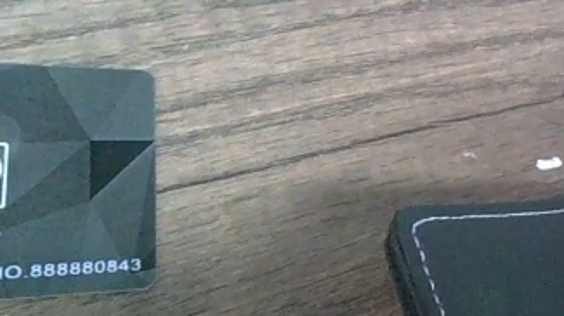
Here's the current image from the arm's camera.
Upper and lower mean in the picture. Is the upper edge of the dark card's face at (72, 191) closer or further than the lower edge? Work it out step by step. Normal (right, down, forward): (0.08, -0.35, -0.93)
Result: further
